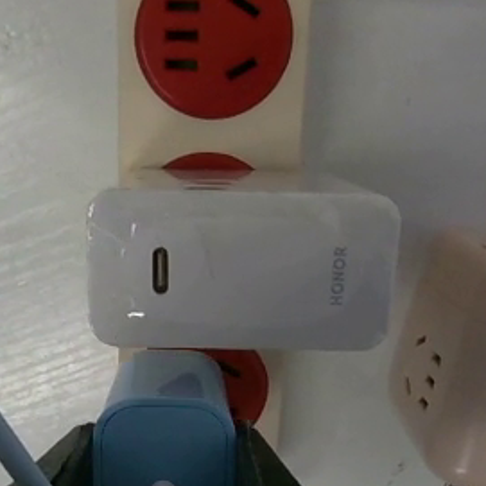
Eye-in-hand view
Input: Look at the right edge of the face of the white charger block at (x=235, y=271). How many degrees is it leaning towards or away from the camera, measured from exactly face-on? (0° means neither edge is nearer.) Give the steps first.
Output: Normal (right, down, forward): x=0.07, y=0.15, z=-0.99
Result: away from the camera by 3 degrees
